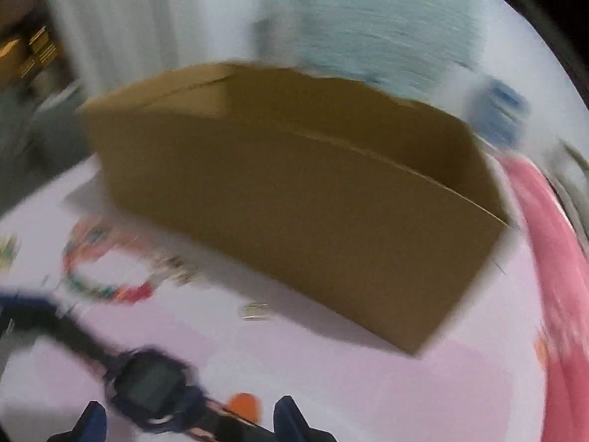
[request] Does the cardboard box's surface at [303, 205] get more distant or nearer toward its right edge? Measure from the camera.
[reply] nearer
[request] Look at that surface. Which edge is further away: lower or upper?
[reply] lower
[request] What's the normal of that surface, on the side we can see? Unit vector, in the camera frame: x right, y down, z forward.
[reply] (-0.43, 0.54, -0.72)
